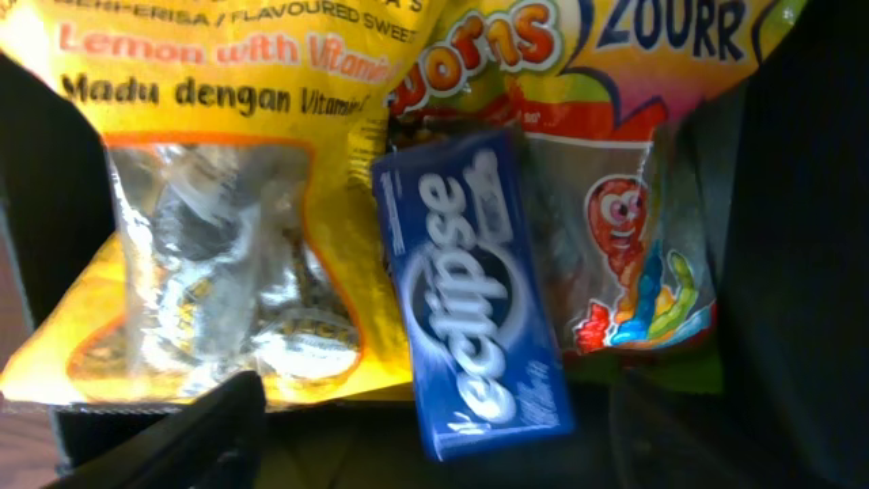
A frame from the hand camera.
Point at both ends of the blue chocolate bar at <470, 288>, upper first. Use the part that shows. <434, 143> and <508, 445>
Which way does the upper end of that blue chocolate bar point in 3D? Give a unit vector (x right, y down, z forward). (-0.24, -0.97, -0.06)
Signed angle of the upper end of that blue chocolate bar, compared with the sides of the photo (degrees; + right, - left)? -14
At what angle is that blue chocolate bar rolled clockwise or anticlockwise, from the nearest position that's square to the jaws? anticlockwise by 15°
